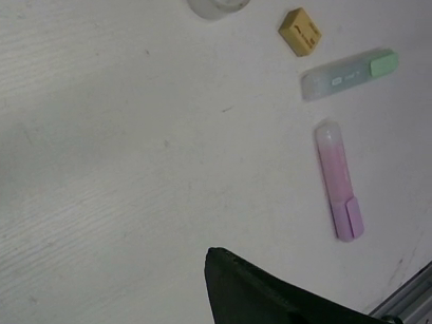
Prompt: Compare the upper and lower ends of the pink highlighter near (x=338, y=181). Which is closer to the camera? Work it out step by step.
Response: Ends: lower (x=353, y=240); upper (x=323, y=122)
Axis, upper to lower (right, down, forward): [0.31, 0.91, 0.28]
Result: upper

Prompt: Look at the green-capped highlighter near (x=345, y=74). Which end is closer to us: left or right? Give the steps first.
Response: Ends: right (x=397, y=56); left (x=300, y=89)
Axis, left to right (right, down, forward): [0.73, -0.28, 0.62]
Result: left

